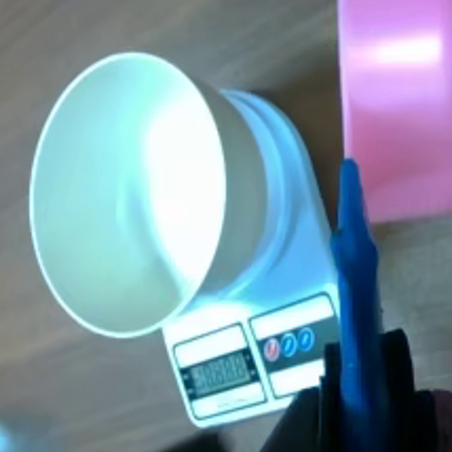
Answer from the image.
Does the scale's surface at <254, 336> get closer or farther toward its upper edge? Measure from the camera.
closer
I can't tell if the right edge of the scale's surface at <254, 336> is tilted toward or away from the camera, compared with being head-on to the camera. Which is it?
toward
